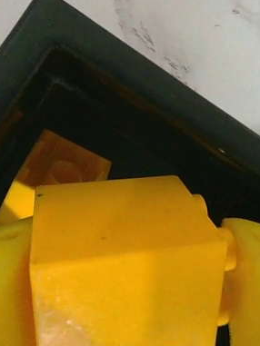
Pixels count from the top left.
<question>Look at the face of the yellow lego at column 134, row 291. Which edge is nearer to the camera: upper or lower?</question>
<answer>Upper</answer>
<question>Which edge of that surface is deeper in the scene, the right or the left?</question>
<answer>Right</answer>
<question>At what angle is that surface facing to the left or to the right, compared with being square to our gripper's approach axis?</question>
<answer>14 deg right</answer>
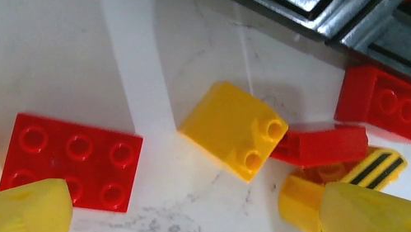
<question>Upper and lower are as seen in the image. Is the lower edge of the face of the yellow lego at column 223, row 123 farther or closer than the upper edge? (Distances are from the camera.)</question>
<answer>Closer</answer>
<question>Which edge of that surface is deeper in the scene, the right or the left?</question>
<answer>Left</answer>
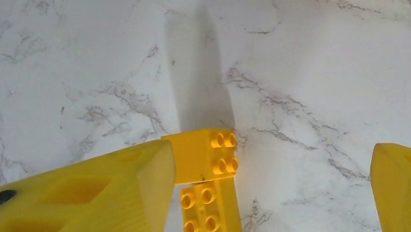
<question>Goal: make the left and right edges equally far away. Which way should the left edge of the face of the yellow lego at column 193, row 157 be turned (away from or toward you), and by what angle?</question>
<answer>Turn it 36 deg toward me</answer>
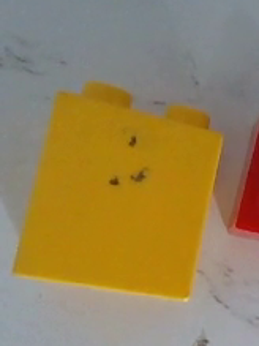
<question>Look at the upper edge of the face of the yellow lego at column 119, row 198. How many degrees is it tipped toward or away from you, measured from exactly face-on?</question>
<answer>7 deg away</answer>
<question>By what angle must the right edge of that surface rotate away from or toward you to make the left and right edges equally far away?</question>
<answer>Turn it 3 deg away from me</answer>
